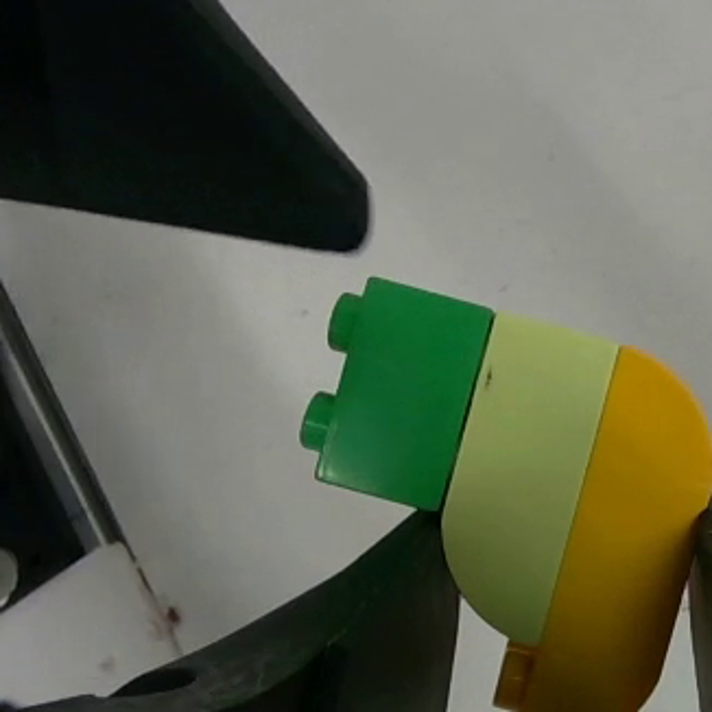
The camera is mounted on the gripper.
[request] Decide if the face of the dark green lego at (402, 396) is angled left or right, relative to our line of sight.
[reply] Left
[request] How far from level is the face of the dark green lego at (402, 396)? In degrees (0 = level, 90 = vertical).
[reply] 20 degrees
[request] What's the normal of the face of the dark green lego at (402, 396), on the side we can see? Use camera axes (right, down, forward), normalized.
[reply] (-0.26, -0.05, -0.96)
